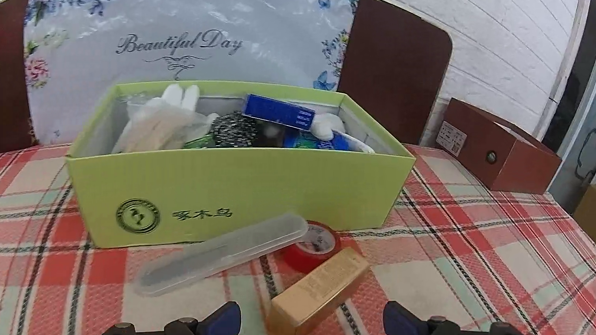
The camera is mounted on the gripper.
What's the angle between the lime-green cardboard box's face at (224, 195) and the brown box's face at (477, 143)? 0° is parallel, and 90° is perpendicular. 90 degrees
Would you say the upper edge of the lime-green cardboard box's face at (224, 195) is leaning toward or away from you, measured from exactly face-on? Toward
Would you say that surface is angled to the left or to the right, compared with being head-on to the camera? Right
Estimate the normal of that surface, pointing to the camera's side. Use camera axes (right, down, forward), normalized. (0.29, 0.55, -0.78)
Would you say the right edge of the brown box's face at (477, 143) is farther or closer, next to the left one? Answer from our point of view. Closer
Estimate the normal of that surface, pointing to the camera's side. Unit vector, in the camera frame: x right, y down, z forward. (-0.93, -0.02, -0.36)
